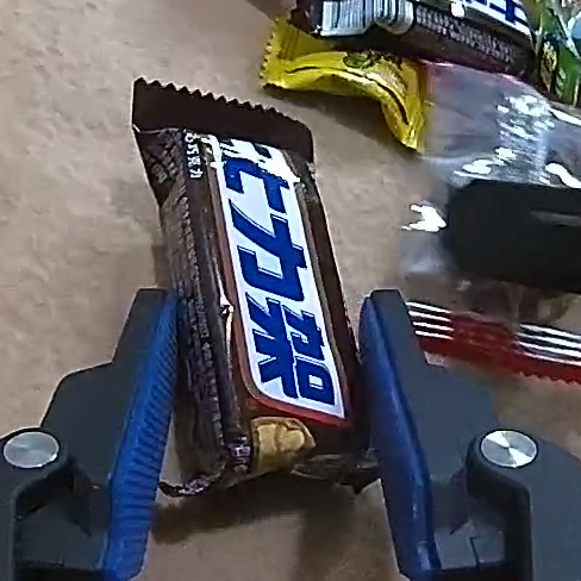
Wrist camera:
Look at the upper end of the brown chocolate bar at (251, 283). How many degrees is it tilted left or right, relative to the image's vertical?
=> Left by 11 degrees.
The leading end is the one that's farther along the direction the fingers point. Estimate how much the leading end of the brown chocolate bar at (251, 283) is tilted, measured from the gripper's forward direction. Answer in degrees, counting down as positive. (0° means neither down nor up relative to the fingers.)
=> -38
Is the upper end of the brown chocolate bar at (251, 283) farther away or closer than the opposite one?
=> Farther away.
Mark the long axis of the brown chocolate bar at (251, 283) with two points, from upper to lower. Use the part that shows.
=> (208, 65) and (296, 499)
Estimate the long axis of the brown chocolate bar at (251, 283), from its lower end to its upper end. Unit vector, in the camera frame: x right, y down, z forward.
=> x=-0.20, y=-0.90, z=0.39
